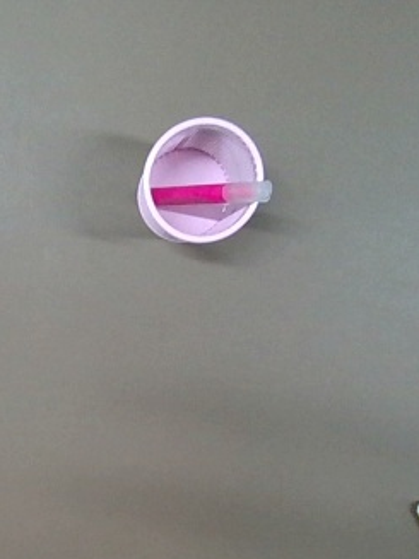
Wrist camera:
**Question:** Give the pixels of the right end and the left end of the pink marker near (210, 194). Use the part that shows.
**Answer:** (271, 192) and (151, 196)

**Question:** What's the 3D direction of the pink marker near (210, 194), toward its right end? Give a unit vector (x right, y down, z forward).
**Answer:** (0.74, 0.08, -0.66)

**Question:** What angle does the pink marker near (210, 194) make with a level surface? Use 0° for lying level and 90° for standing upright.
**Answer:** 52°

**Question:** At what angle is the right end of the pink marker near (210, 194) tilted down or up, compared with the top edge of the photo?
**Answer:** 2° up

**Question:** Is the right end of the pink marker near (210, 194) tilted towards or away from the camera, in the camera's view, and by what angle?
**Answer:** 42° towards

